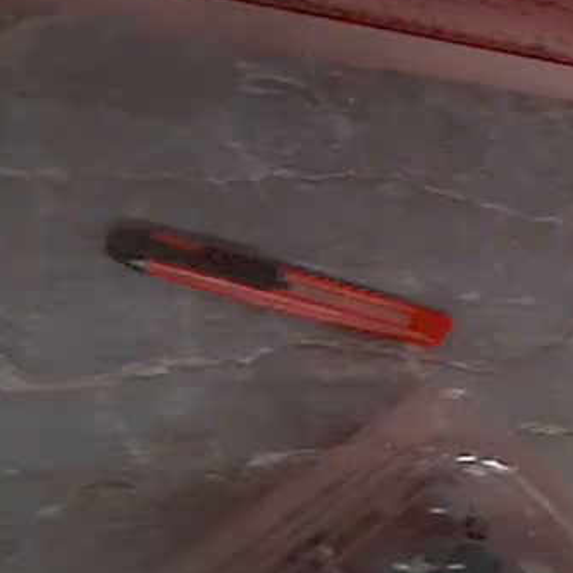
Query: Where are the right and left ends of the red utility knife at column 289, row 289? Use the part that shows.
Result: column 448, row 335 and column 107, row 235
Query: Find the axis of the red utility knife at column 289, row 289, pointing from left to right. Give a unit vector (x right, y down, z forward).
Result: [0.94, 0.32, 0.10]
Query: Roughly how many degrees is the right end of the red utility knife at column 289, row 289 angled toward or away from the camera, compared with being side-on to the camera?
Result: Away by 6°
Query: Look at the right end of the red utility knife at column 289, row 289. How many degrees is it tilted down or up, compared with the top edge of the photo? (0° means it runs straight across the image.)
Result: Down by 16°
